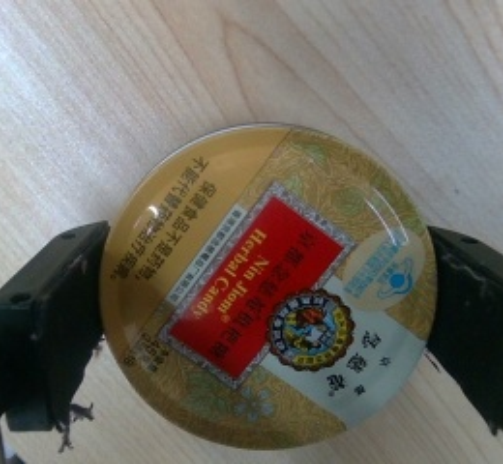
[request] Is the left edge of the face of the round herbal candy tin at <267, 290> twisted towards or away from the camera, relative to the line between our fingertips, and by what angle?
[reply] 1 degree away.
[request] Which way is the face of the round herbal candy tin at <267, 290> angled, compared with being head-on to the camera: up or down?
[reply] Down.
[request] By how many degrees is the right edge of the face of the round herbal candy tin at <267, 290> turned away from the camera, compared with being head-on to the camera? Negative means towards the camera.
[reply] 6
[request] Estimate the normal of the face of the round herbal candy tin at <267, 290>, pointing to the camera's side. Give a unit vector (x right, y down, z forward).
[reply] [0.06, 0.16, -0.99]
